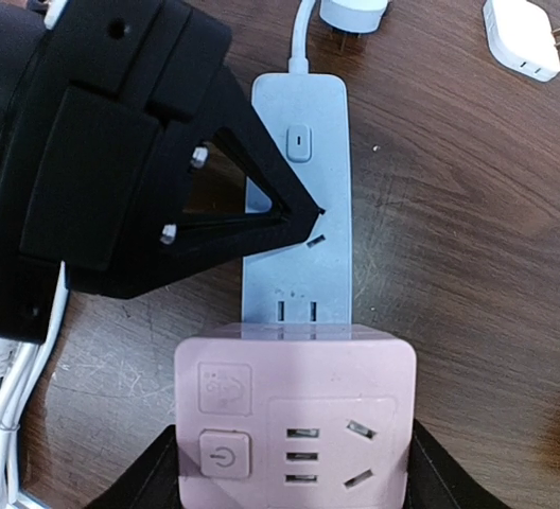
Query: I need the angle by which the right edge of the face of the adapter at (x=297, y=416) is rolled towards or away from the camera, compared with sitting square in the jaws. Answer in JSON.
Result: {"direction": "none", "degrees": 0}
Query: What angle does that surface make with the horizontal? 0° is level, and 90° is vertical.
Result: 3°
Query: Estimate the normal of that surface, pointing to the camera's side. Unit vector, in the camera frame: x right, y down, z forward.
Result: (-0.02, -0.15, -0.99)
